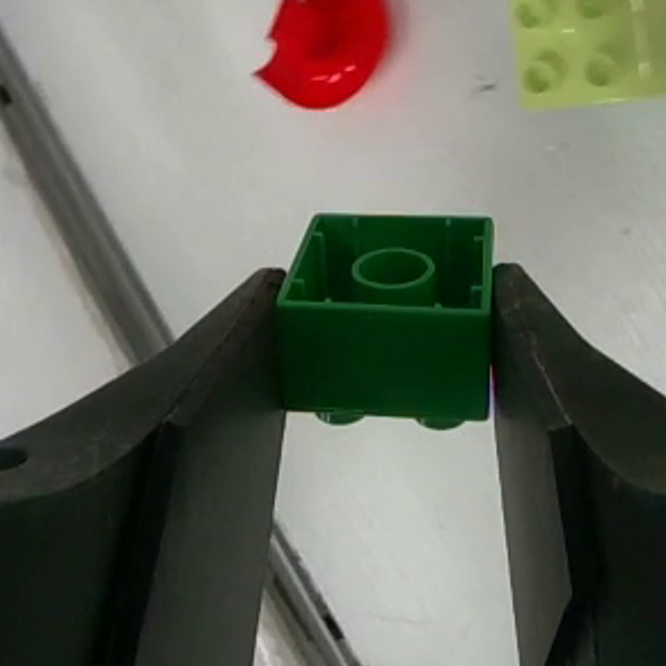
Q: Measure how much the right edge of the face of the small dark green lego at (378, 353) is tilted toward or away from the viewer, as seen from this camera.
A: Toward by 11°.
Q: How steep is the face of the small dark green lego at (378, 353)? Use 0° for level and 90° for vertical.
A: 28°.
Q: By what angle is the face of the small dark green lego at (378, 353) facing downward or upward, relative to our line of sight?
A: Down by 35°.
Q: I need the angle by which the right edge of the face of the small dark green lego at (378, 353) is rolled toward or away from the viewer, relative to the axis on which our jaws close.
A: Toward by 7°.
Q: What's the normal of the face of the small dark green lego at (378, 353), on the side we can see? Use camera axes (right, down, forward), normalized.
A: [-0.20, 0.55, -0.81]
